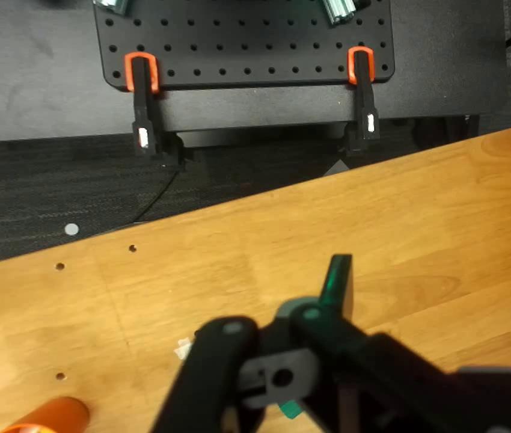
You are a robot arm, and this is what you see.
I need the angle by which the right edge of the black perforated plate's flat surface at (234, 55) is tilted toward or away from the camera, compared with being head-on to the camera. Toward by 3 deg
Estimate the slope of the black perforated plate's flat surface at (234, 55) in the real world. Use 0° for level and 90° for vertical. 2 deg
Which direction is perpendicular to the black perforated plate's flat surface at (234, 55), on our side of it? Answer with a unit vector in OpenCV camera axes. (-0.03, 0.09, -1.00)
